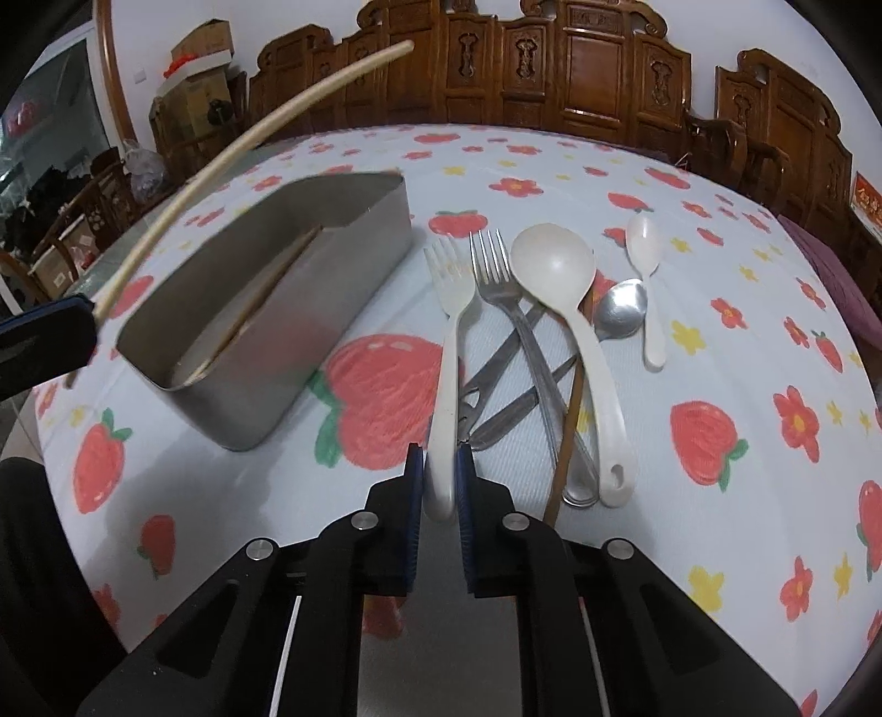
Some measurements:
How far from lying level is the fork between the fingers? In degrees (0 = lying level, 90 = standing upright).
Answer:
5°
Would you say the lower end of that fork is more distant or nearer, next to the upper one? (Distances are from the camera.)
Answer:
nearer
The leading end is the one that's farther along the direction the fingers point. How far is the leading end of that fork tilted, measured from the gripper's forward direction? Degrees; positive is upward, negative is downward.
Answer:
33
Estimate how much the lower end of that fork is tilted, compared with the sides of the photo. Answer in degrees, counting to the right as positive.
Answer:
-5
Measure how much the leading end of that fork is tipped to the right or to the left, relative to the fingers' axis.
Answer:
right by 5°
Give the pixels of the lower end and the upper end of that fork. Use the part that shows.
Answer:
x=435, y=521 and x=458, y=238
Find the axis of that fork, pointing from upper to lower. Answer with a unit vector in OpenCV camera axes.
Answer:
(-0.07, 0.71, -0.70)
